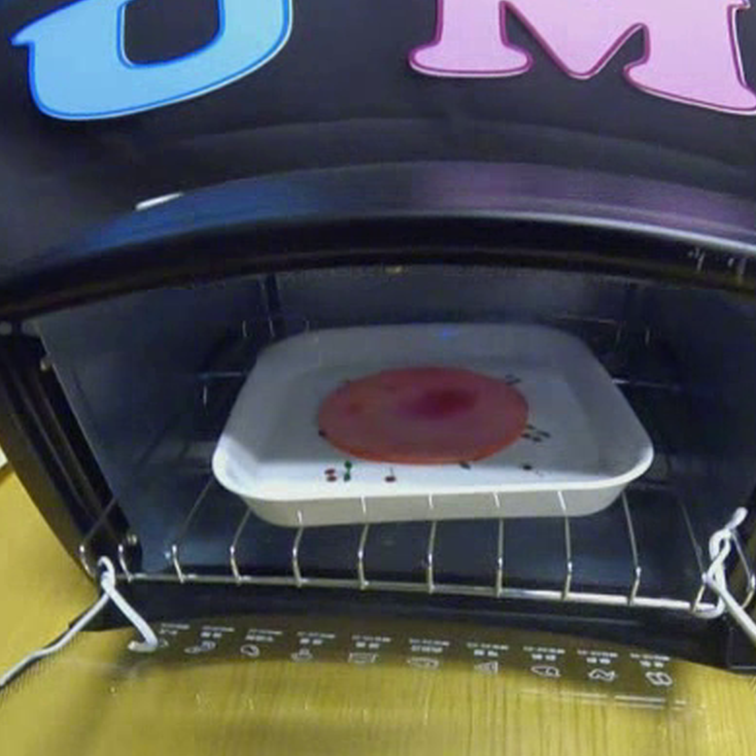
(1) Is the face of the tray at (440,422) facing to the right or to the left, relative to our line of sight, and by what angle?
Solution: 4° left
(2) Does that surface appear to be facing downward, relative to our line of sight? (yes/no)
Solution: no
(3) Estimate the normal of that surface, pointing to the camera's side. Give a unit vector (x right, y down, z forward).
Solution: [-0.10, -0.89, -0.45]
